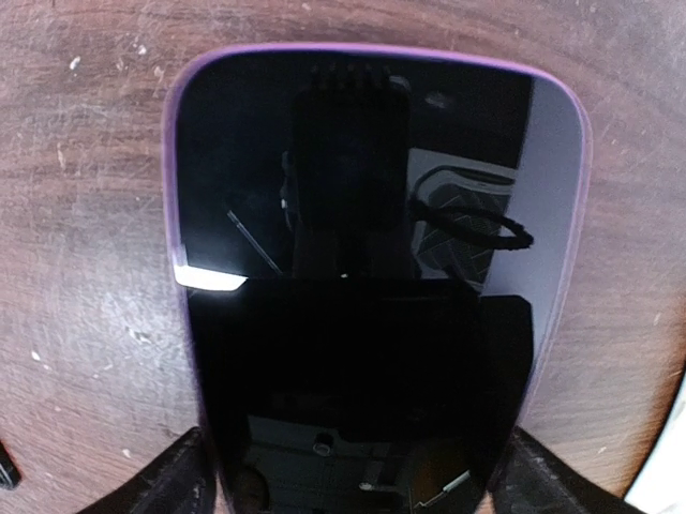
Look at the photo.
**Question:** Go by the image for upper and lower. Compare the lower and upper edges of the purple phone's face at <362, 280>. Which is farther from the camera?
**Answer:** lower

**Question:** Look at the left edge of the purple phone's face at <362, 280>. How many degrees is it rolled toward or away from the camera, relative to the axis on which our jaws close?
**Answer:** 2° toward

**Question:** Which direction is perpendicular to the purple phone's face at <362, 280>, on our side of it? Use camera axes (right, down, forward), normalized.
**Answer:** x=0.02, y=0.16, z=-0.99

